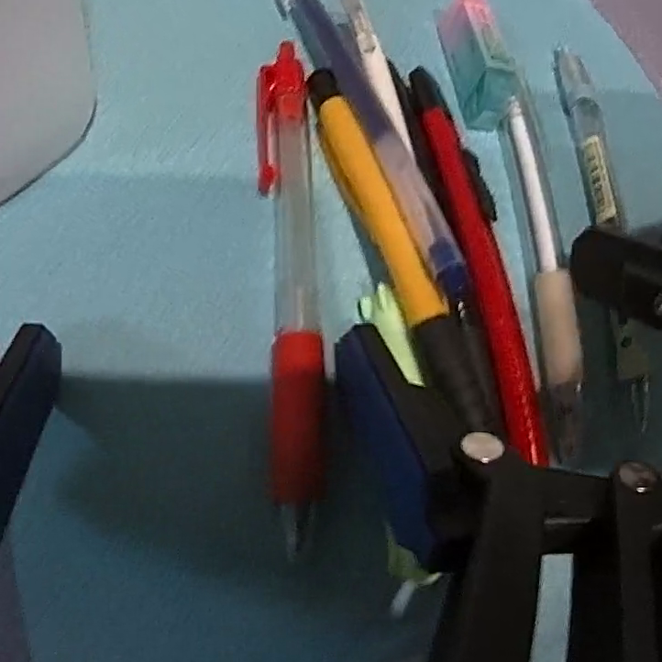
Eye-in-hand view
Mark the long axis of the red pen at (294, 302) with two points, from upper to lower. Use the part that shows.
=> (278, 43) and (297, 559)
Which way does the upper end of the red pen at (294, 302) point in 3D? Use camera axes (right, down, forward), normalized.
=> x=-0.07, y=-0.93, z=0.37
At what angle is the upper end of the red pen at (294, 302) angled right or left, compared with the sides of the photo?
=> 2° left.
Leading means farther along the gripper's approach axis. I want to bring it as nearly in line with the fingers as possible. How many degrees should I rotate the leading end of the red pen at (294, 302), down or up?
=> Turn it 39° down.
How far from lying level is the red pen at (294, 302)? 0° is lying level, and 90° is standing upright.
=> 4°.
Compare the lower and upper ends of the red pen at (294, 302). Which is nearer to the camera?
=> The lower end.
